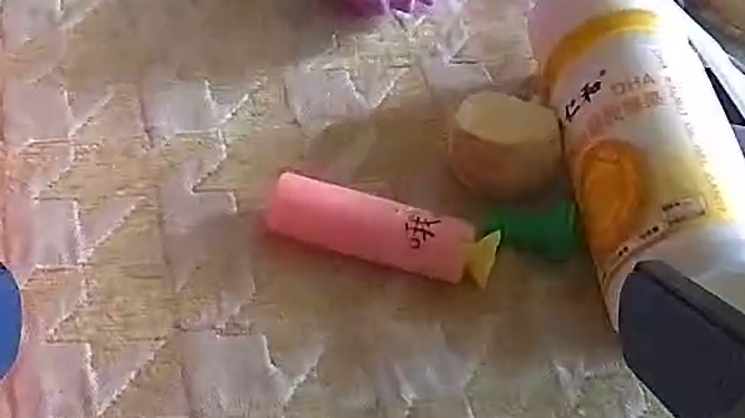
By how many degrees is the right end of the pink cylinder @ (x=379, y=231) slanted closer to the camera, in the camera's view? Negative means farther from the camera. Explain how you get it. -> Ends: right (x=490, y=263); left (x=269, y=198)
Axis, left to right (right, down, forward): x=0.95, y=0.28, z=-0.13
Result: 7
